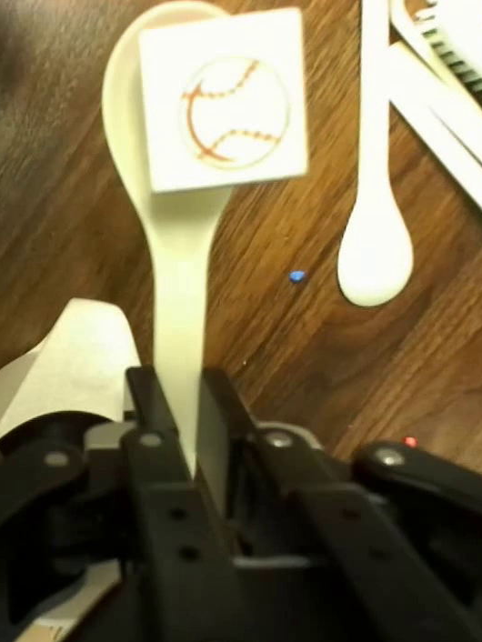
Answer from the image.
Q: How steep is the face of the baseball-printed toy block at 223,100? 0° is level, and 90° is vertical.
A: 14°
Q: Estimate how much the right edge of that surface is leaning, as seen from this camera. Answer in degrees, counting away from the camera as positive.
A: 4
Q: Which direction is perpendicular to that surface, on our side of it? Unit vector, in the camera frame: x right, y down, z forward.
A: x=0.09, y=0.26, z=-0.96
